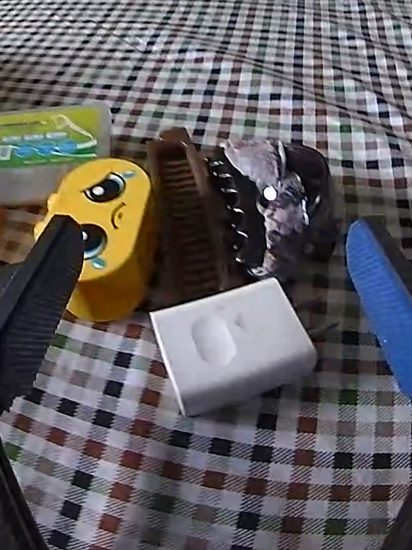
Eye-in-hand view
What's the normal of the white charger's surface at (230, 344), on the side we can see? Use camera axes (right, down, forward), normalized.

x=-0.02, y=-0.54, z=-0.84

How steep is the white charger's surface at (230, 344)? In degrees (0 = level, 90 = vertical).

1 degree

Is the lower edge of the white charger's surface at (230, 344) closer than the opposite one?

yes

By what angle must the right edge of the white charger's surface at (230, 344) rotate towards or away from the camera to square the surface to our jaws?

turn it away from the camera by 1 degree

